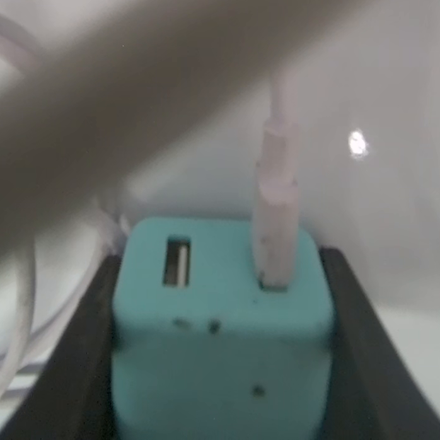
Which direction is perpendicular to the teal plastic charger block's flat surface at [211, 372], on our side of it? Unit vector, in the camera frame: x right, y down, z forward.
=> [0.04, 0.53, -0.85]
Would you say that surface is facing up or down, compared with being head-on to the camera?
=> Down
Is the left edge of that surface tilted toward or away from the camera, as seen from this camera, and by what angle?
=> 2° toward
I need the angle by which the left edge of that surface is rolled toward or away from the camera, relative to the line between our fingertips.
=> 1° toward
